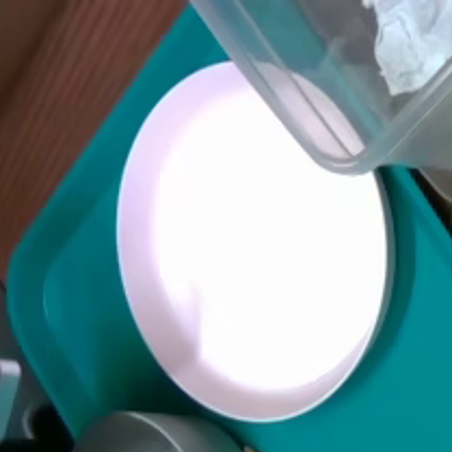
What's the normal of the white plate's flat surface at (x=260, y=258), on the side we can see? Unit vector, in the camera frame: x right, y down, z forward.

(-0.73, -0.04, -0.68)

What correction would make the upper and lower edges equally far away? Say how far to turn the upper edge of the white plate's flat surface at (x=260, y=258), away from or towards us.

turn it towards us by 1 degree

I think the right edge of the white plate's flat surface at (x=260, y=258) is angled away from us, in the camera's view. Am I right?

no

